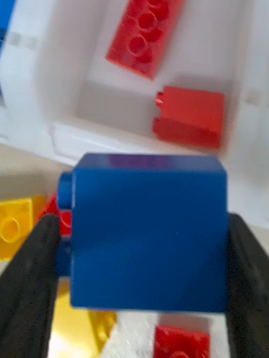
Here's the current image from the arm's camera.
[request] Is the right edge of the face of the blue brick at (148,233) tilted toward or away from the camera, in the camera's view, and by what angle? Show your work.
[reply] Normal (right, down, forward): [-0.05, 0.33, -0.94]
Result: 1 deg toward the camera
